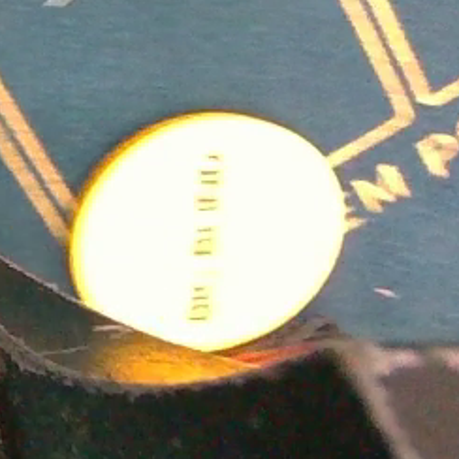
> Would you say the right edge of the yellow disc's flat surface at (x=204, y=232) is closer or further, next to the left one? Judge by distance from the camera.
Further.
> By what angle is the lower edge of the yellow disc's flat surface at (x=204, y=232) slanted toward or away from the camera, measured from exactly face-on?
26° away.
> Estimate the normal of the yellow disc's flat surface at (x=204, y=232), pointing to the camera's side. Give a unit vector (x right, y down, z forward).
[0.48, 0.39, -0.79]
